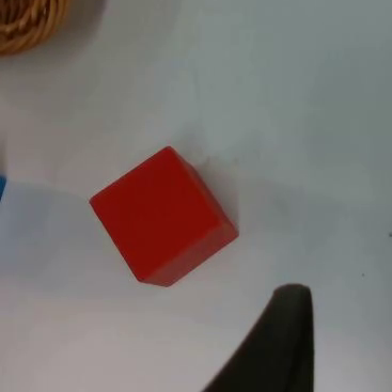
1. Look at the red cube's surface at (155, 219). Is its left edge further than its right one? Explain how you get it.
Normal (right, down, forward): (-0.23, -0.22, -0.95)
Result: Yes.
